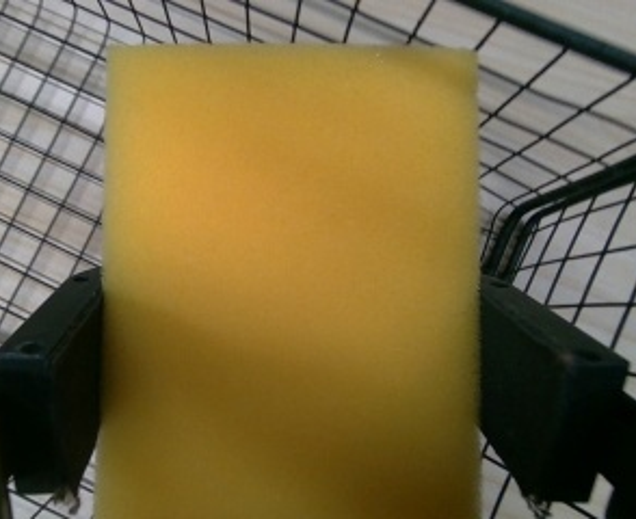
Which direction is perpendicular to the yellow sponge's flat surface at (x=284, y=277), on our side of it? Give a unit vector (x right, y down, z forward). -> (0.17, 0.00, -0.99)
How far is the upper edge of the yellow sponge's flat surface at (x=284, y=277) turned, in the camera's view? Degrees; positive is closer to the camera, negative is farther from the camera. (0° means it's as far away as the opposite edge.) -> 2
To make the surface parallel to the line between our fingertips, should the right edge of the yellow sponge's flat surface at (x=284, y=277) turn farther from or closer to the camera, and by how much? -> Turn it 1 deg farther from the camera
